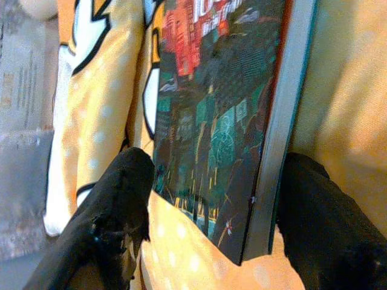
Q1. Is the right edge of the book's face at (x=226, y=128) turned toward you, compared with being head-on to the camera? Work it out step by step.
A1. Normal (right, down, forward): x=-0.91, y=-0.08, z=-0.41
Result: yes

